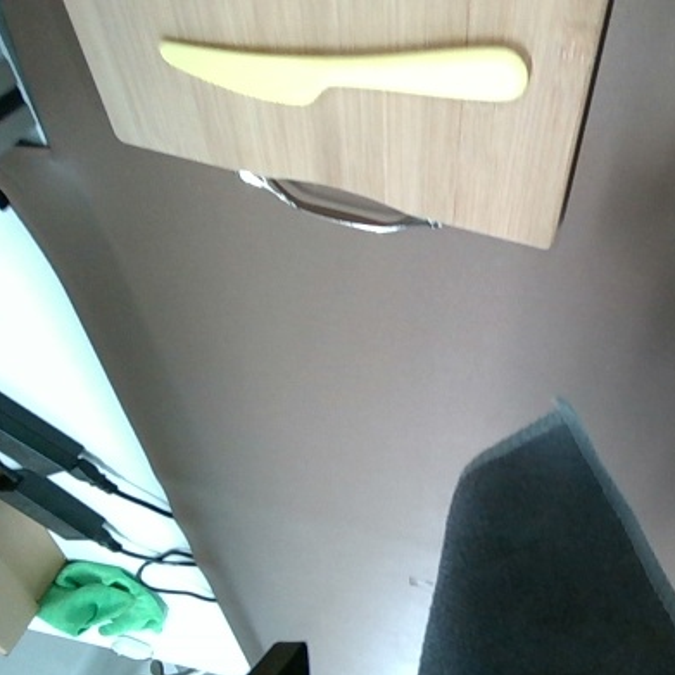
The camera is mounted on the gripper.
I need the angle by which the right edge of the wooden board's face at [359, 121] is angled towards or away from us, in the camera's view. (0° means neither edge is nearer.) towards by 24 deg
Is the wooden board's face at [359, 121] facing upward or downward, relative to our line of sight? down
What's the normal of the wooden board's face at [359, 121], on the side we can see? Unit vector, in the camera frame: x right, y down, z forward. [-0.37, 0.68, -0.63]
